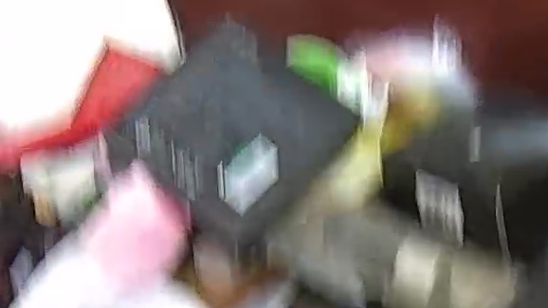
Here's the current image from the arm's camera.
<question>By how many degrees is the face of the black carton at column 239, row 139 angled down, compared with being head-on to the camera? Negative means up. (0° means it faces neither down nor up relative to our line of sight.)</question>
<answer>-28</answer>
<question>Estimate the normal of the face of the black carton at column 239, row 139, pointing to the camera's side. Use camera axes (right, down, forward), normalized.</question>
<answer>(-0.02, -0.46, -0.89)</answer>
